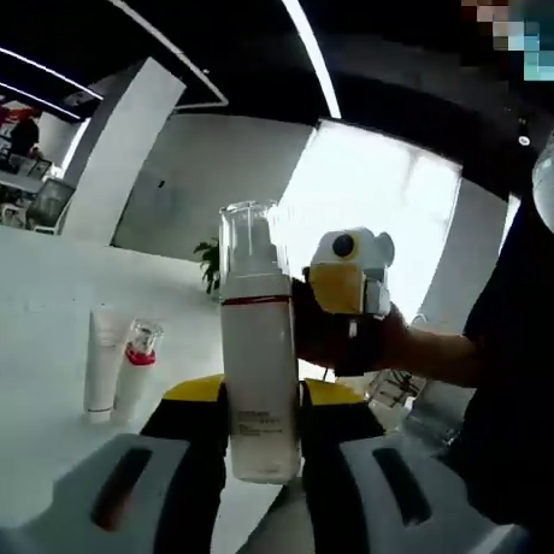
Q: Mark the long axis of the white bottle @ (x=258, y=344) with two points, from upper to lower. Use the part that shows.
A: (x=247, y=201) and (x=268, y=483)
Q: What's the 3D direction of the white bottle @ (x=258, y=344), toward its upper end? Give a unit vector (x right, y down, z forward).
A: (-0.09, -0.99, 0.13)
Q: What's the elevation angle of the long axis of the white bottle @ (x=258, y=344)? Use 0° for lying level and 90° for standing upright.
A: 58°
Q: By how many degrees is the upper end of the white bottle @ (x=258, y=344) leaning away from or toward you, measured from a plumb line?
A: 12° away
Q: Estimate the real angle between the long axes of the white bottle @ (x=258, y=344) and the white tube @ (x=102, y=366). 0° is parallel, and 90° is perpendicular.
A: 29°
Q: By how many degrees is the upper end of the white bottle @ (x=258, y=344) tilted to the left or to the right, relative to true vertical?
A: 31° left
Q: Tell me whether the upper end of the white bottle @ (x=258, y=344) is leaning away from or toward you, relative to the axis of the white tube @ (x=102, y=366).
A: Away
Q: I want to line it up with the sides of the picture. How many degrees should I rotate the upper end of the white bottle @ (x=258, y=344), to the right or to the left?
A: Turn it 4° right
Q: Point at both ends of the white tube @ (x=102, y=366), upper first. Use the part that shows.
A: (x=112, y=308) and (x=98, y=423)
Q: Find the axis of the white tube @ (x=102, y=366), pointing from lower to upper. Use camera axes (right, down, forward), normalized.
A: (0.36, -0.93, -0.09)
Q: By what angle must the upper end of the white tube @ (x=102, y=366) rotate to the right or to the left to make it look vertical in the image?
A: Turn it 7° left
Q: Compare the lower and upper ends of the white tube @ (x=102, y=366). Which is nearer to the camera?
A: Upper
